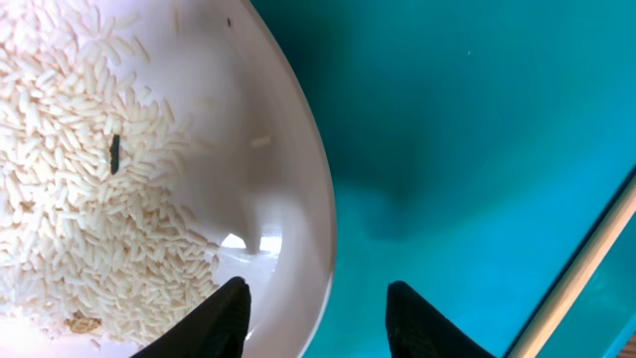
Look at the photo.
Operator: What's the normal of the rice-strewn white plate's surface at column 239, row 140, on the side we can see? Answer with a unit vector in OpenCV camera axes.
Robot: x=-0.06, y=0.33, z=-0.94
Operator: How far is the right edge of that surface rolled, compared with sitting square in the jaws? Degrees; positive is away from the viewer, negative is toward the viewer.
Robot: -3
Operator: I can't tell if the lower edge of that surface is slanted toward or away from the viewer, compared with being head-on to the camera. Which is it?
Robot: away
